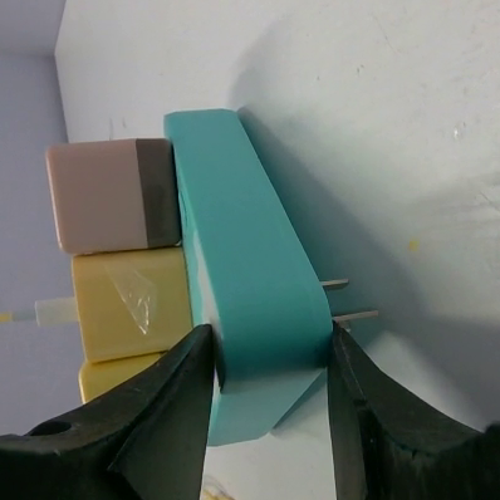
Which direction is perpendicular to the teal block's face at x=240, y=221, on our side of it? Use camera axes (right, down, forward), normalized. x=0.03, y=-0.75, z=-0.66
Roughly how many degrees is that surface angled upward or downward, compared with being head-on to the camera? upward by 52 degrees
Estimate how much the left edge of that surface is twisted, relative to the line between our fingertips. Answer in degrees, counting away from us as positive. -6
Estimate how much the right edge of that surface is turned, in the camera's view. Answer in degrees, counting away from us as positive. 2
